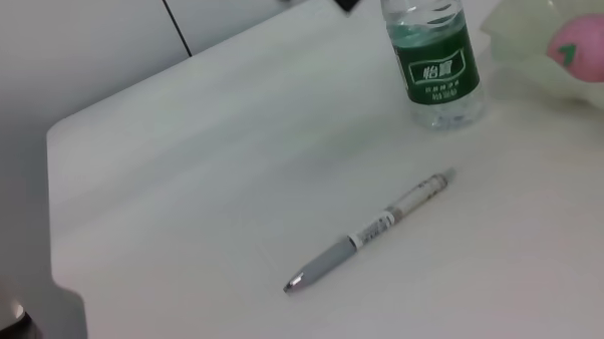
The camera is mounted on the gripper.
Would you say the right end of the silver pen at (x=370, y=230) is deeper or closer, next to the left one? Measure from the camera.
Deeper
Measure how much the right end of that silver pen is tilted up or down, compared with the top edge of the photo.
Up by 36°
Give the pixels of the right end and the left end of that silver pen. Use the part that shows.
(x=454, y=170) and (x=285, y=291)
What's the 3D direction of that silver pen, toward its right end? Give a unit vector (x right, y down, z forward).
(0.81, -0.52, 0.28)
